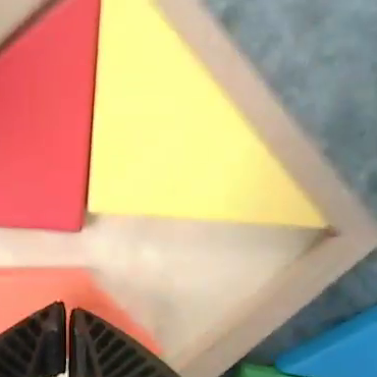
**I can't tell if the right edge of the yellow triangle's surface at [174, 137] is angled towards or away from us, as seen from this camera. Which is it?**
Away from us

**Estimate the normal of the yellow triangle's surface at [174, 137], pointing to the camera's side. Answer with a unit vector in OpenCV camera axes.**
[0.25, 0.02, -0.97]

